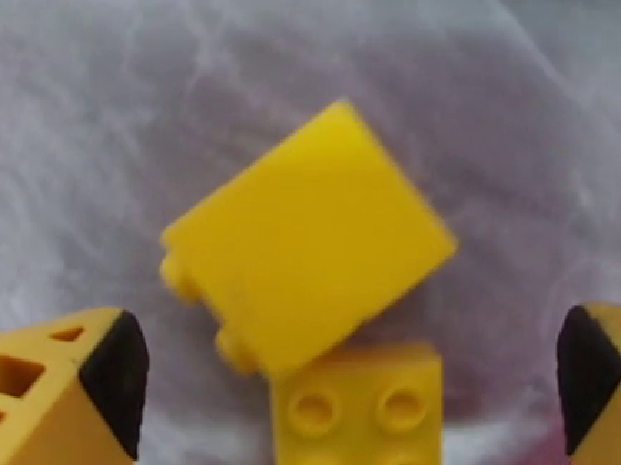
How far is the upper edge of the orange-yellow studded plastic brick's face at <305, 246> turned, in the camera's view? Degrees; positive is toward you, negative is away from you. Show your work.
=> Normal (right, down, forward): x=-0.04, y=0.06, z=-1.00
Result: 5
